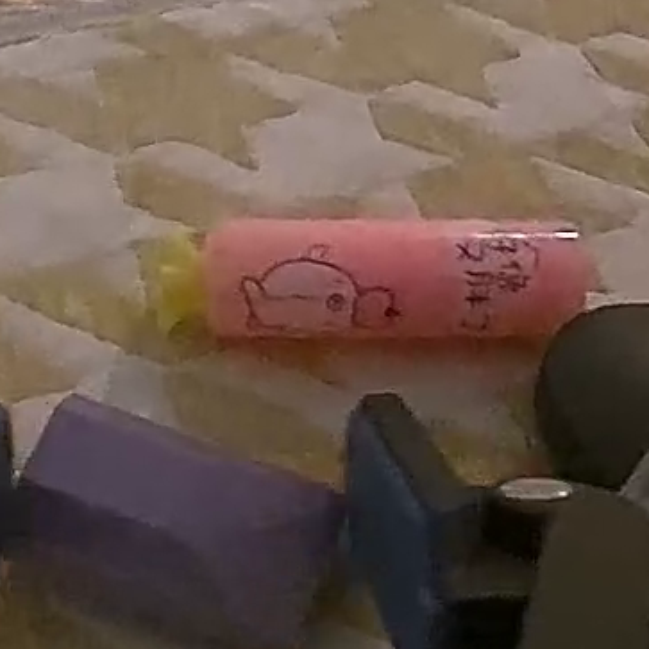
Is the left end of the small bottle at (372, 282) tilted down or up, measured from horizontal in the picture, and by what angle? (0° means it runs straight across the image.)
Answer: 0 deg
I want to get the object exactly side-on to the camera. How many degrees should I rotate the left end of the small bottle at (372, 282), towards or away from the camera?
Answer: turn it away from the camera by 5 deg
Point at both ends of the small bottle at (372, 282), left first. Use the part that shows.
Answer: (154, 281) and (590, 280)
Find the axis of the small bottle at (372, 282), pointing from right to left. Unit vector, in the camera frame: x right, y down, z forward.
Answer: x=-1.00, y=0.00, z=-0.04
